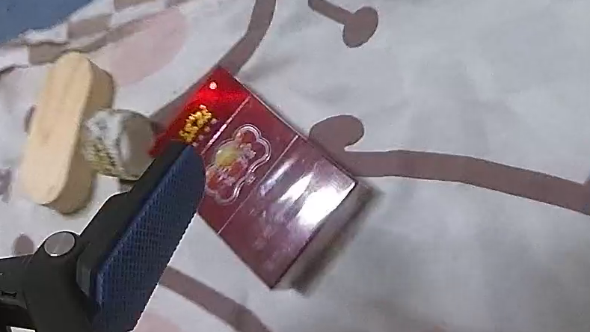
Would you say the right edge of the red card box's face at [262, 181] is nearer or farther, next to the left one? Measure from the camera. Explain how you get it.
Normal (right, down, forward): x=-0.36, y=-0.22, z=-0.91
Result: nearer
